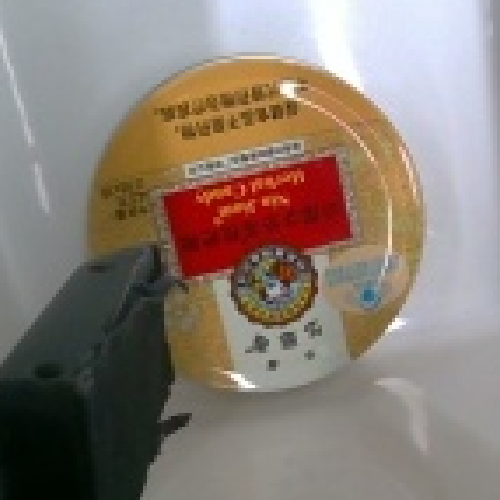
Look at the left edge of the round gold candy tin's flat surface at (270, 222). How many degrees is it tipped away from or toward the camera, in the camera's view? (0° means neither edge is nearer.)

6 deg toward

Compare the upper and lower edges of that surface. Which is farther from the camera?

lower

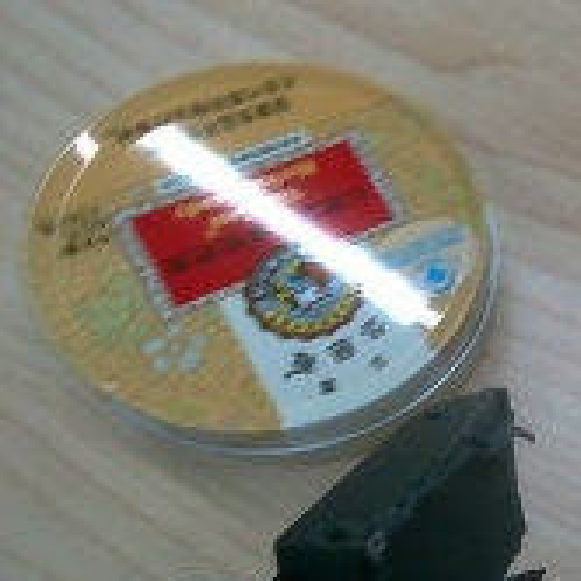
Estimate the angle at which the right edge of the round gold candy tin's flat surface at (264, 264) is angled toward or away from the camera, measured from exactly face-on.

19 deg toward

